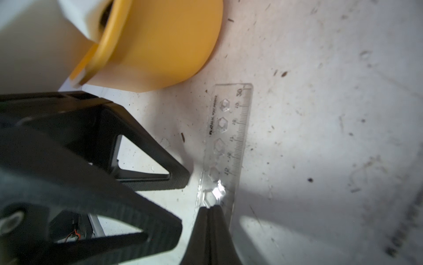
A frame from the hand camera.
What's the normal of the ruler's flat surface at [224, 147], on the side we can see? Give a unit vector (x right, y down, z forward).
(-0.63, -0.04, -0.77)
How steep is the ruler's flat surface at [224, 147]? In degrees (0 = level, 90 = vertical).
0 degrees
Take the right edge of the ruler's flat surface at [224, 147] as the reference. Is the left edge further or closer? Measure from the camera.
further
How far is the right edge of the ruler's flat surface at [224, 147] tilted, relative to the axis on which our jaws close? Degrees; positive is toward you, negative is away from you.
40
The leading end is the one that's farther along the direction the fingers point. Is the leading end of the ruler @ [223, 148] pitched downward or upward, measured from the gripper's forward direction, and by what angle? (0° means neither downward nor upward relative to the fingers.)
upward by 67 degrees
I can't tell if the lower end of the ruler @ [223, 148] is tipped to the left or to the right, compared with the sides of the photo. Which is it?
to the left
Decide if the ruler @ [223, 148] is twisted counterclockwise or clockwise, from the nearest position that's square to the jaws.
clockwise
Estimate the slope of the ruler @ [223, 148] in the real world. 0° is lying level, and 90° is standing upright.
0 degrees
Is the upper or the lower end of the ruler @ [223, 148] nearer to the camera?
the upper end
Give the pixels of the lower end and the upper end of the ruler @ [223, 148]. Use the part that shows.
[212, 222] and [234, 81]
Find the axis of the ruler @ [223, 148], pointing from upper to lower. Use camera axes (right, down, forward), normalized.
(-0.16, 0.98, 0.08)
